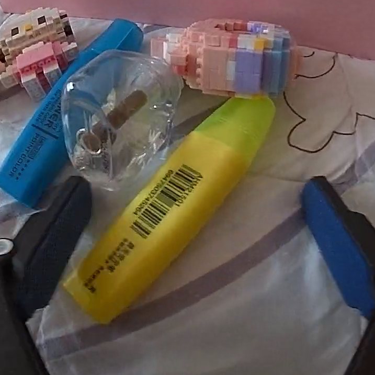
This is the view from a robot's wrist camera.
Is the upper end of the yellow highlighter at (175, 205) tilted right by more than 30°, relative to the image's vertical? yes
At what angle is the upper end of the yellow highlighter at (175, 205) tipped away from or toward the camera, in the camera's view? 7° away
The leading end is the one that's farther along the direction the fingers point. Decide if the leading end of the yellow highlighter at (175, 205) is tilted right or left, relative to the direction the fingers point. right
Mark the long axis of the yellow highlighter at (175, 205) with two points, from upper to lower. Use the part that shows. (263, 94) and (83, 309)
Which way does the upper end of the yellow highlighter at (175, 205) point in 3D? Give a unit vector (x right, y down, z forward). x=0.62, y=-0.77, z=0.16
